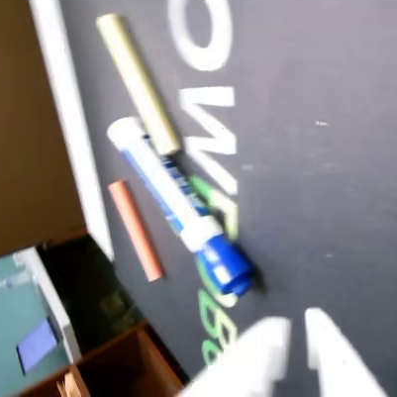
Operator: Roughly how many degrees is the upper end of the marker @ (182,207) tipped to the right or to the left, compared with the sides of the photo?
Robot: to the left by 37°
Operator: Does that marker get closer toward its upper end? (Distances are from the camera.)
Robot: no
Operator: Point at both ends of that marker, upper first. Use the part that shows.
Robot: (116,120) and (245,291)
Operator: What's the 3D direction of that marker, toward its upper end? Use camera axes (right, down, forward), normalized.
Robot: [-0.53, -0.69, 0.49]
